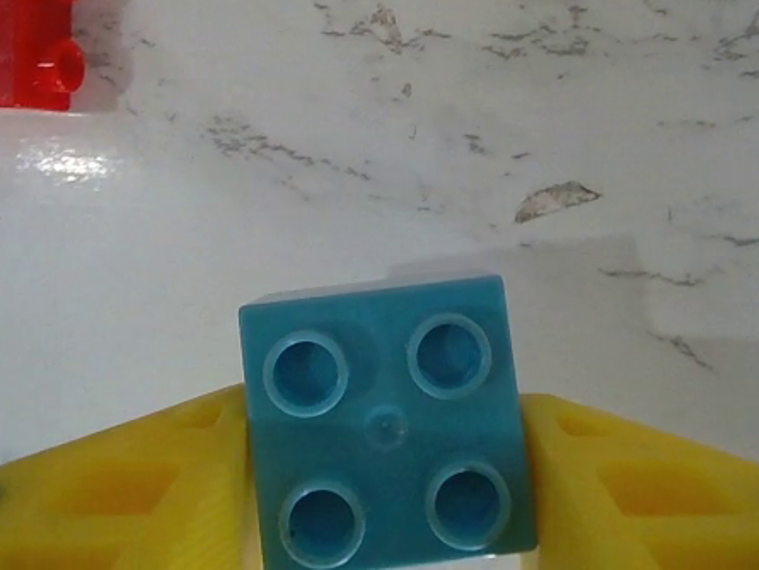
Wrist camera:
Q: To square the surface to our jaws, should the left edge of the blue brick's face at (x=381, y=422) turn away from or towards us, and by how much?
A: Turn it away from us by 2 deg.
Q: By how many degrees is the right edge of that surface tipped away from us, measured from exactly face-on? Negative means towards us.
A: 0
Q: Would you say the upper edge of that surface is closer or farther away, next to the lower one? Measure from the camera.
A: Closer.
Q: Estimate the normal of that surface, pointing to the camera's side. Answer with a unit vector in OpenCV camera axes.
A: (0.00, 0.08, -1.00)
